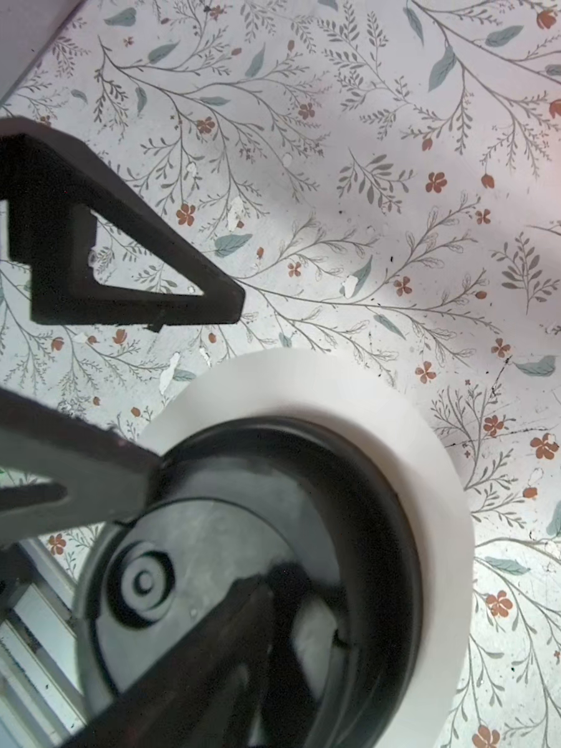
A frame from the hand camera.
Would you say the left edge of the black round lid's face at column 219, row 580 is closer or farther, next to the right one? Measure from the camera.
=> farther
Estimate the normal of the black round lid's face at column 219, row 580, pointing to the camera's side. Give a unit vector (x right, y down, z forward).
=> [-0.48, -0.11, -0.87]
